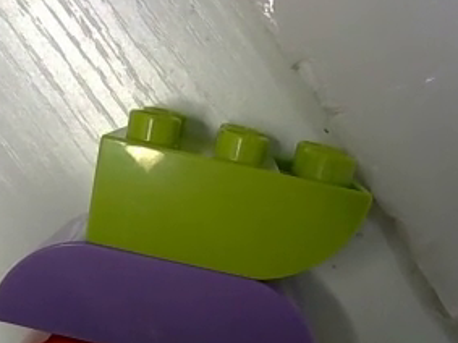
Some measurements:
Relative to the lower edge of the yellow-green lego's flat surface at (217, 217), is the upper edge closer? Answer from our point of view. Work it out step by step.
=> Normal (right, down, forward): (-0.01, 0.10, -1.00)
Result: Yep.
